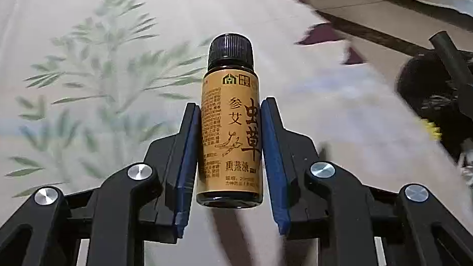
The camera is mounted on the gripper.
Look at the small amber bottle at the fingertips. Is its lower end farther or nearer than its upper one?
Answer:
nearer
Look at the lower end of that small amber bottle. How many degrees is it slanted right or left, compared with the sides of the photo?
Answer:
right by 1 degree
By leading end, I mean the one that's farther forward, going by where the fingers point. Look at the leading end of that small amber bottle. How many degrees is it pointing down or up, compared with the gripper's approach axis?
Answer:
up by 35 degrees
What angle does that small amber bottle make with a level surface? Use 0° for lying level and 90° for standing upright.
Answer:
11 degrees
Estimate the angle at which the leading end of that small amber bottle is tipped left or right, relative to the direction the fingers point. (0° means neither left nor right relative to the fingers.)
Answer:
left by 1 degree
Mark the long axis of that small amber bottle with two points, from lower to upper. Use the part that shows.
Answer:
column 230, row 207 and column 227, row 33
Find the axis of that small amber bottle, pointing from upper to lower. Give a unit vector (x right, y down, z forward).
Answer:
x=0.03, y=0.93, z=-0.38
